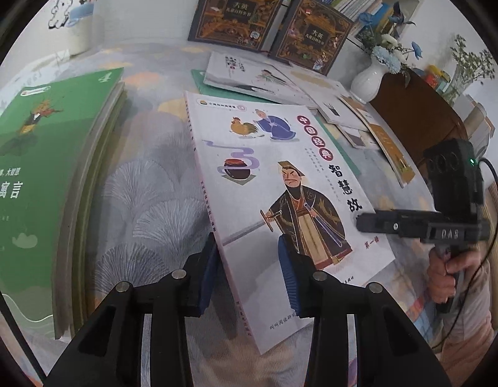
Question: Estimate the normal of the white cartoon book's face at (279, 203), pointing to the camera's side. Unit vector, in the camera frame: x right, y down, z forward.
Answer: (0.32, -0.49, -0.81)

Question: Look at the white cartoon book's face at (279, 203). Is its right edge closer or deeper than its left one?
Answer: deeper

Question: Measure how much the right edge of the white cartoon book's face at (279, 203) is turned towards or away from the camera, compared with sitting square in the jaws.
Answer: 17 degrees away

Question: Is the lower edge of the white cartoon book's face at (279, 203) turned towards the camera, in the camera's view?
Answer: yep

